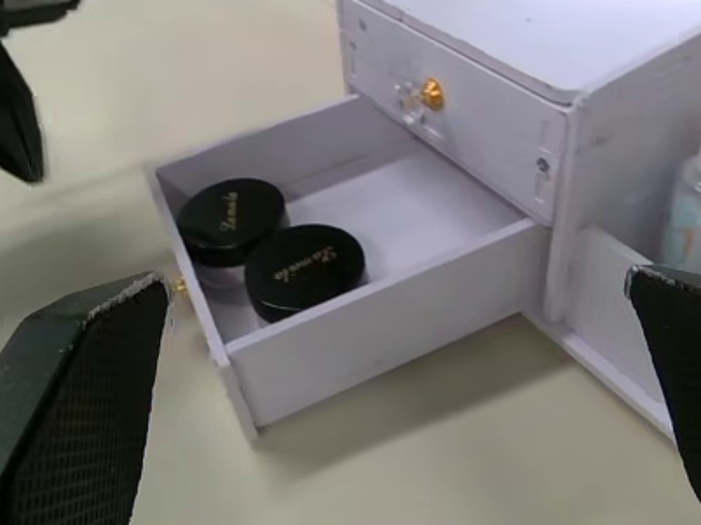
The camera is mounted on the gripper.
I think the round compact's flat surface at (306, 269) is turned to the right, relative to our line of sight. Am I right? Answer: no
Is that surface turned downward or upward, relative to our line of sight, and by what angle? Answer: 46° upward
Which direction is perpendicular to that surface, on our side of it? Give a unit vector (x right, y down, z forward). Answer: x=-0.15, y=-0.71, z=-0.69
